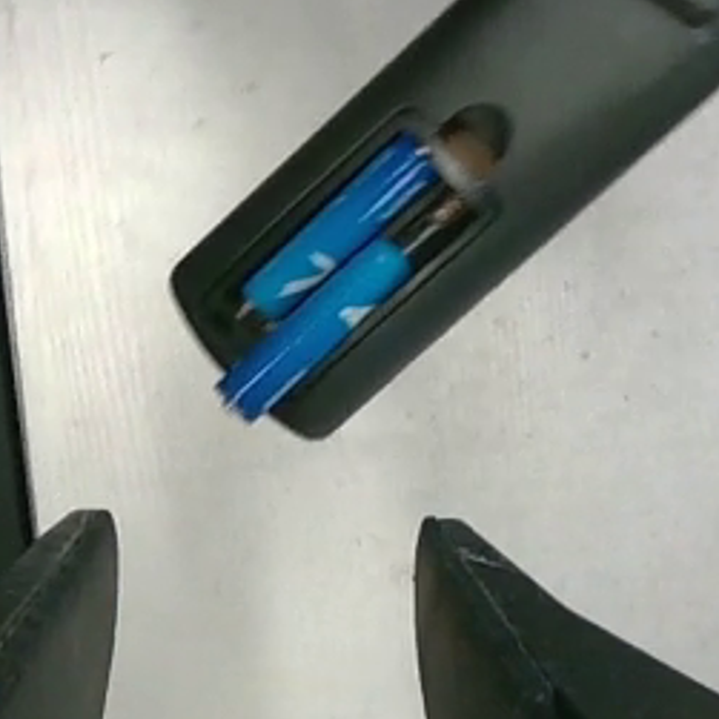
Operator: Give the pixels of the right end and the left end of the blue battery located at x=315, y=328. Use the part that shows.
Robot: x=401, y=249 and x=231, y=406
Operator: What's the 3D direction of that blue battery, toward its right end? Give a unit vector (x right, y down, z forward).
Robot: x=0.74, y=-0.67, z=-0.09
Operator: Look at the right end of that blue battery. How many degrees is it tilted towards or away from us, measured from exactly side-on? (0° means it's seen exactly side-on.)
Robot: 6° towards
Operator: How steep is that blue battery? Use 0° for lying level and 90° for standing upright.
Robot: 7°
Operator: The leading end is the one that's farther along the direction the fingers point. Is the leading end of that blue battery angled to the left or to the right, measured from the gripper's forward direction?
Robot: right
